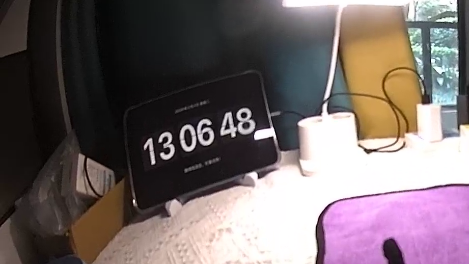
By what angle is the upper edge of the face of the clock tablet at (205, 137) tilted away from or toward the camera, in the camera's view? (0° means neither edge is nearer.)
Away by 20°

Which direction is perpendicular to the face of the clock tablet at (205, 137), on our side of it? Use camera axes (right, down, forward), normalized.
(-0.02, -0.35, -0.94)

